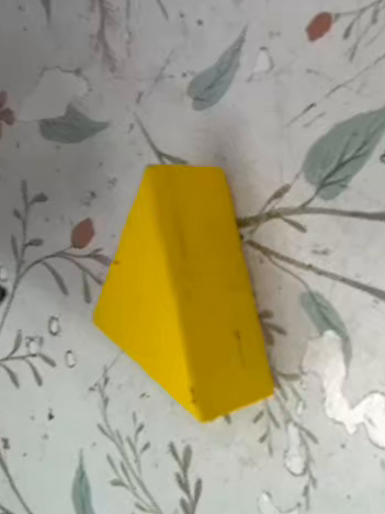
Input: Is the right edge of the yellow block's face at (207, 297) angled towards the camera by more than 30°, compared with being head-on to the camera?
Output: no
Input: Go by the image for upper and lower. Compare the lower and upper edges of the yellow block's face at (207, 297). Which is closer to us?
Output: the lower edge
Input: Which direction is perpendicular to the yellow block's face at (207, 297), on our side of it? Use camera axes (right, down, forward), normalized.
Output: [0.69, -0.24, -0.69]
